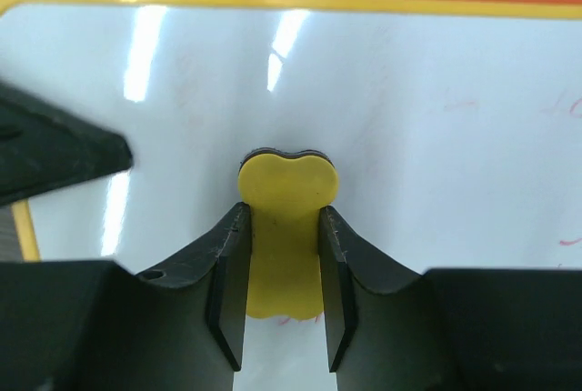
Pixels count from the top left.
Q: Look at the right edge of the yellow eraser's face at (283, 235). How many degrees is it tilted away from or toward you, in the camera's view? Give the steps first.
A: Normal (right, down, forward): (0.03, 0.26, -0.97)
Result: 1 degree away.
